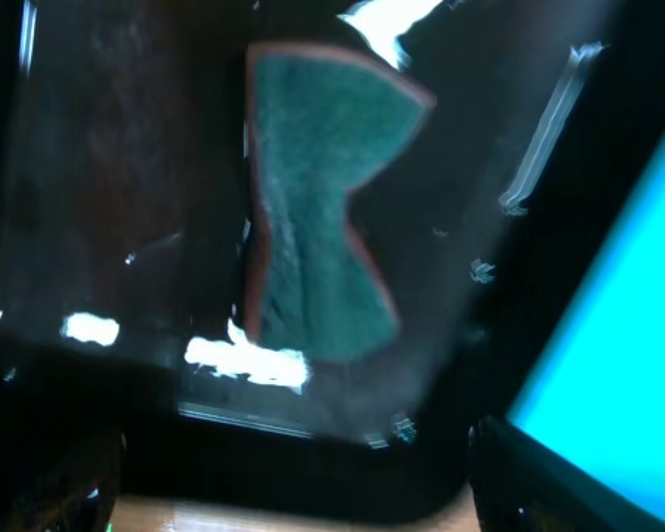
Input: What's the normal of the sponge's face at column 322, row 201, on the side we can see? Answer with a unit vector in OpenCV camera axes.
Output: (0.17, 0.37, -0.91)
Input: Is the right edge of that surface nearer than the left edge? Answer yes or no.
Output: No
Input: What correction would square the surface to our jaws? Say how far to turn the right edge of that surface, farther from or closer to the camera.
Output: Turn it 6° closer to the camera
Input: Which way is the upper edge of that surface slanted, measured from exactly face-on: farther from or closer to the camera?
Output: Closer
